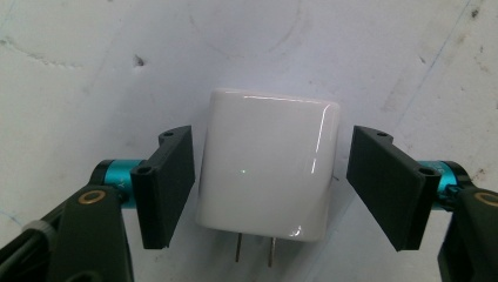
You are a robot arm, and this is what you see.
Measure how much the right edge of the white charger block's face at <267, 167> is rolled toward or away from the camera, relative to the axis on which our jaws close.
1° toward.
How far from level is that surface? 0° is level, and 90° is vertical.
1°.
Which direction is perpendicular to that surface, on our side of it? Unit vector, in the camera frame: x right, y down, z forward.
[-0.02, 0.00, -1.00]
